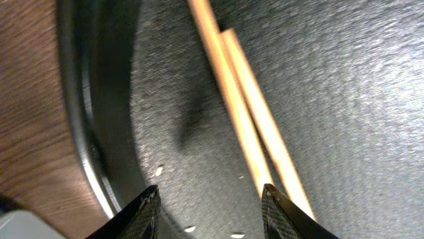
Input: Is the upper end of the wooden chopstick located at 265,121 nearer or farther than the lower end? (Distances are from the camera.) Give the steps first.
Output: Ends: upper 225,30; lower 307,221
Axis, lower to upper (right, down, forward): x=-0.44, y=-0.77, z=-0.46
Result: Nearer
